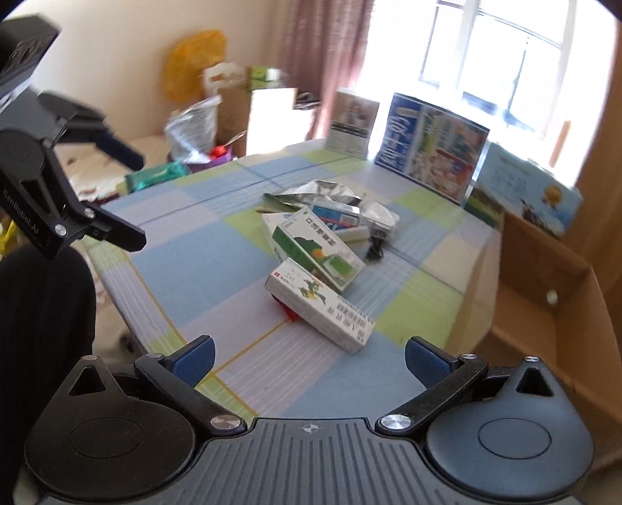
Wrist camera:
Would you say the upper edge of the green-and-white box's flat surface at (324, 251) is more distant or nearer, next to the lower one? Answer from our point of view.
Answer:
More distant
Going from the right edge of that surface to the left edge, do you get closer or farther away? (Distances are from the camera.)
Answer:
Closer
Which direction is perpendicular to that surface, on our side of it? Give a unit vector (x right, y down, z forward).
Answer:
x=0.29, y=-0.49, z=-0.82
